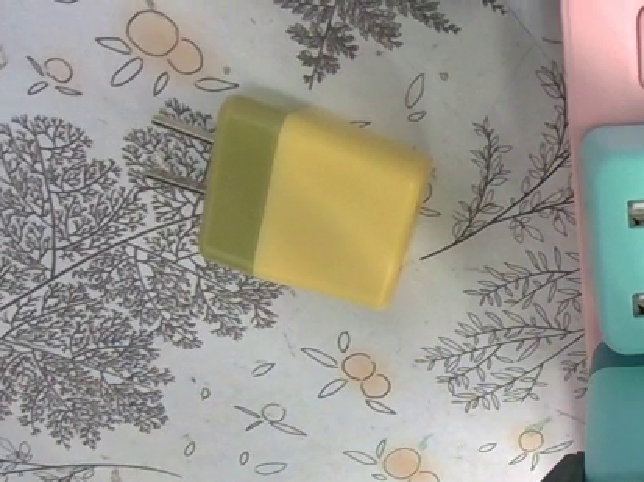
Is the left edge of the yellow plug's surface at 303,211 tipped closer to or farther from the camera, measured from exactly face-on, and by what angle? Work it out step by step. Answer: Normal (right, down, forward): [-0.23, 0.28, -0.93]
Result: Farther by 15 deg
